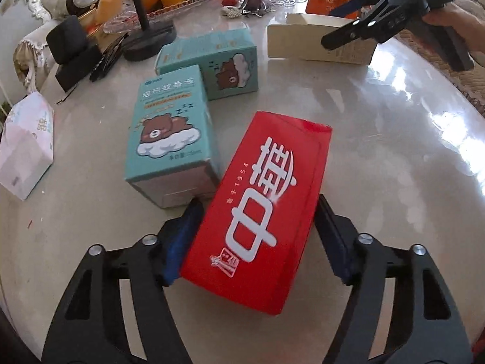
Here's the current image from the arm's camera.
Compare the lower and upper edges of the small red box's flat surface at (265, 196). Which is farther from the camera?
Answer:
Upper.
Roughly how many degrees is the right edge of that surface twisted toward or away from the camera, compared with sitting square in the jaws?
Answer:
2 deg away.
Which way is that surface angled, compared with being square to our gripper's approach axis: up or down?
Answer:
Up.
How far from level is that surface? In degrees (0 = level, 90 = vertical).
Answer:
5 deg.
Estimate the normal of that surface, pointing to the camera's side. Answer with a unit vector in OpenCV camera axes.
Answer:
x=-0.02, y=-0.36, z=-0.93
